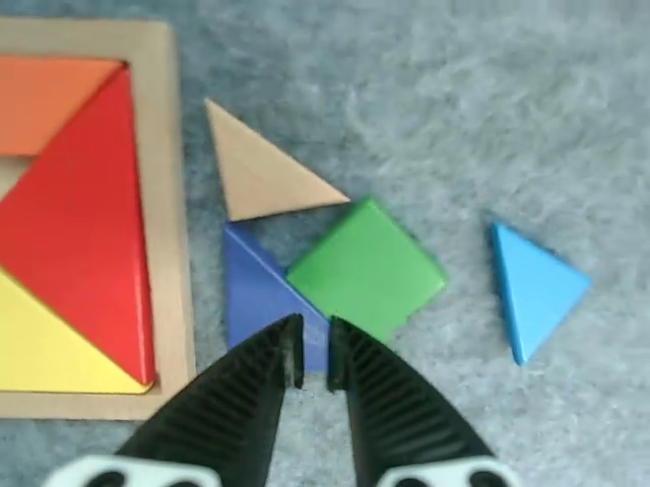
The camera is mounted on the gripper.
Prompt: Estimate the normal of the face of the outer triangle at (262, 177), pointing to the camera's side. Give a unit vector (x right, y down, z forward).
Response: x=-0.01, y=0.23, z=-0.97

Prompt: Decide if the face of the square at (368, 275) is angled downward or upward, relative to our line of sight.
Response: Down

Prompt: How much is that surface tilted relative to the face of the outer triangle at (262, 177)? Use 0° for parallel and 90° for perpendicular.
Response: 4°

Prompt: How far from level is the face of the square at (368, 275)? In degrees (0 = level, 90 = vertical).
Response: 1°

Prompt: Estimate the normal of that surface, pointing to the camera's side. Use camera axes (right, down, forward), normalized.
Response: x=-0.04, y=0.28, z=-0.96

